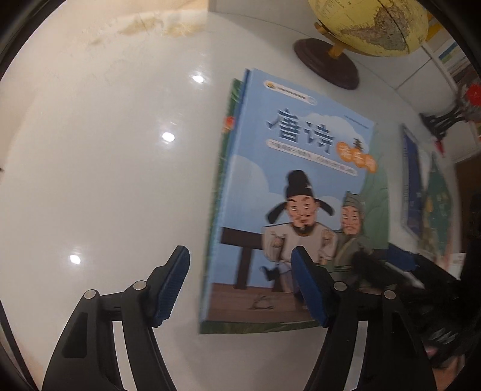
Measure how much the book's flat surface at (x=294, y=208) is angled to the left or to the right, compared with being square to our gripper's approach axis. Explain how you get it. Normal (right, down, forward): (0.17, -0.21, -0.96)
Fingers: (-0.02, -0.24, 0.97)
Result: to the right by 10°
